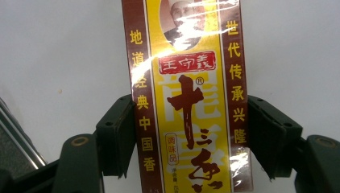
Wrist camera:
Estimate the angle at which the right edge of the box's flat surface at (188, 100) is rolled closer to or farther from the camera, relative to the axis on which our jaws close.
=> closer to the camera by 1 degree
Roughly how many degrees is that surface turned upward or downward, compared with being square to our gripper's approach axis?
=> upward by 16 degrees
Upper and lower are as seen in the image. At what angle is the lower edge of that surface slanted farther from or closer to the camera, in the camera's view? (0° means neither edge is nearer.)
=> farther from the camera by 4 degrees
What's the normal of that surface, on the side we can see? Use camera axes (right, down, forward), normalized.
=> x=-0.02, y=0.05, z=-1.00
